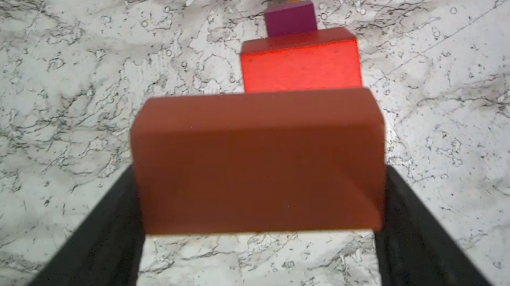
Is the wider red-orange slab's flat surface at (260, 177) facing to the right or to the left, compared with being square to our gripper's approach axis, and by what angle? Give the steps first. Normal (right, down, forward): x=-0.05, y=0.56, z=-0.82
Fingers: x=0.00, y=-0.76, z=0.65
Result: 3 degrees to the left.
